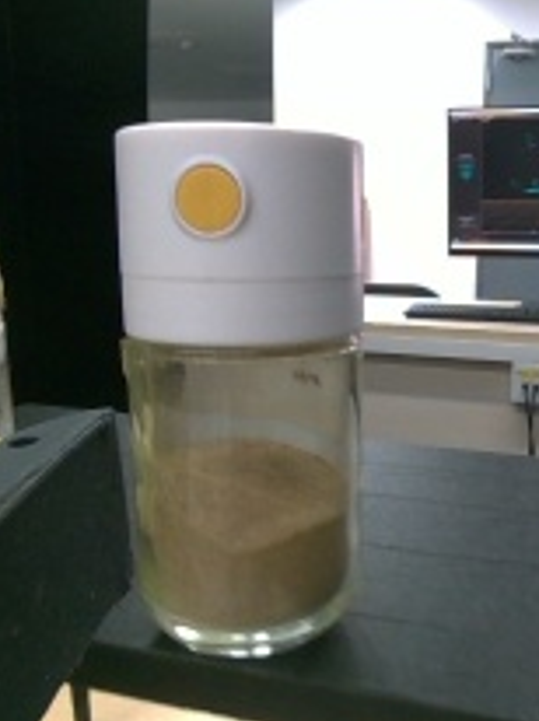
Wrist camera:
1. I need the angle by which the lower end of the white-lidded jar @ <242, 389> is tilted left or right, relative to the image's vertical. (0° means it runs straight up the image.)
right by 2°
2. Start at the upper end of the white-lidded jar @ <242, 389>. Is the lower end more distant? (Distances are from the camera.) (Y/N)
Y
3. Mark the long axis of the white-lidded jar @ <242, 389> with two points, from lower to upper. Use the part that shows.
<253, 655> and <232, 123>
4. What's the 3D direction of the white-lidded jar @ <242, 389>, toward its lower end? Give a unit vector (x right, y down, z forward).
x=0.03, y=0.98, z=0.21
